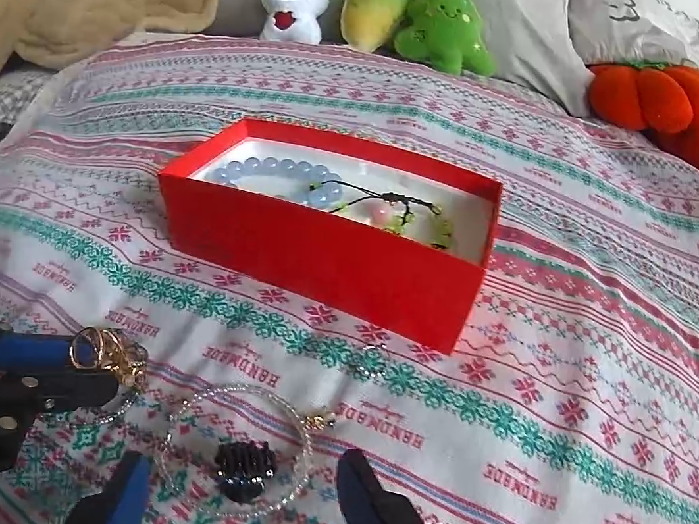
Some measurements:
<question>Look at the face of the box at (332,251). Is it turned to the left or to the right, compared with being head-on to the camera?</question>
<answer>Left.</answer>
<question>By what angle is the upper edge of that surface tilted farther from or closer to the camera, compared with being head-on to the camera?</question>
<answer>Closer by 37°.</answer>
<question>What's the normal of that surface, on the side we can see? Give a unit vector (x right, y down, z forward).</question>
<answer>x=-0.39, y=0.56, z=-0.73</answer>
